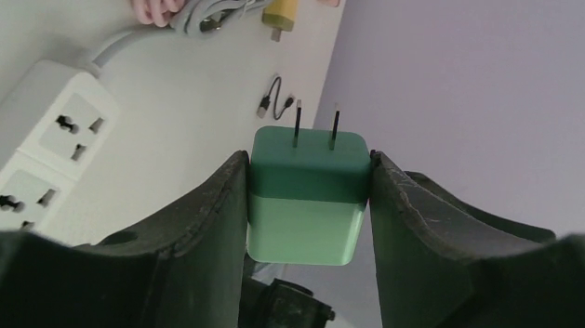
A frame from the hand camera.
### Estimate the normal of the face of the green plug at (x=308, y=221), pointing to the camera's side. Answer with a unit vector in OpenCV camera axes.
(0.01, 0.59, -0.81)

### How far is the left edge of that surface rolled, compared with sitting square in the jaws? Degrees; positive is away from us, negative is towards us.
-3

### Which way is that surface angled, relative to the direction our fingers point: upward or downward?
Up.

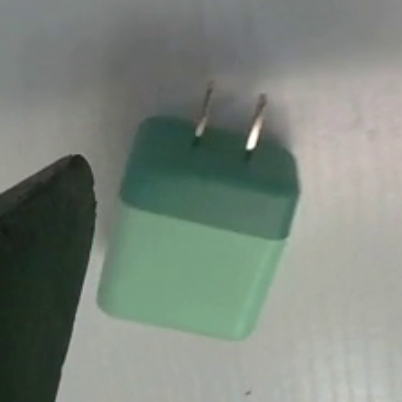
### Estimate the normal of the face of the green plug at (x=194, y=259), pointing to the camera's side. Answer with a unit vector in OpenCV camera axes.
(-0.07, 0.46, -0.88)

